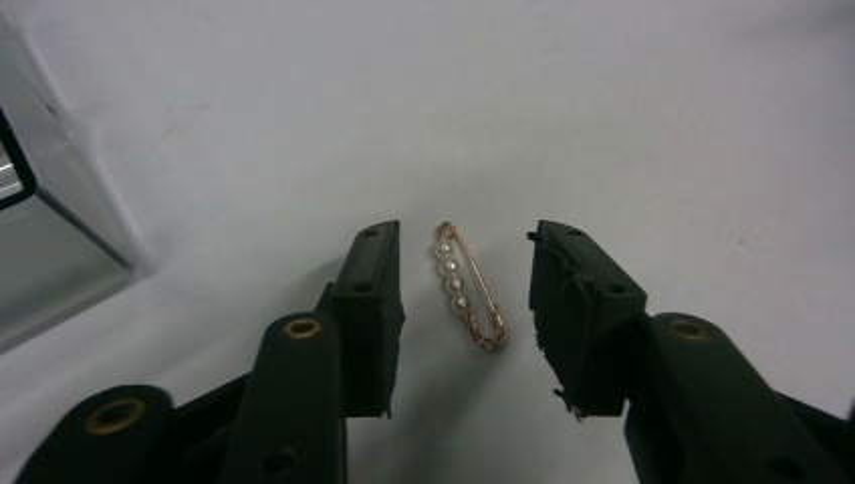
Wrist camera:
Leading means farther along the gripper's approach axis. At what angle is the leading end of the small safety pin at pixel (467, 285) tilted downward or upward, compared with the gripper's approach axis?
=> 47 degrees upward
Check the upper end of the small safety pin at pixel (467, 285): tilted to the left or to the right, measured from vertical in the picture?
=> to the left
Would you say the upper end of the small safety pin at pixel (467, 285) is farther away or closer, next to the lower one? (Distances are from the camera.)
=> farther away
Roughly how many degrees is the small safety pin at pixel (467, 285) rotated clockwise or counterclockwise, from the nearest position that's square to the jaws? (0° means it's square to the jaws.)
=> 26 degrees counterclockwise
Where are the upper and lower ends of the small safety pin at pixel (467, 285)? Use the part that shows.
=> (441, 224) and (493, 349)
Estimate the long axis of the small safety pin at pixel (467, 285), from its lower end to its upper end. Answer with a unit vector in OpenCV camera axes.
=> (-0.33, -0.85, 0.41)
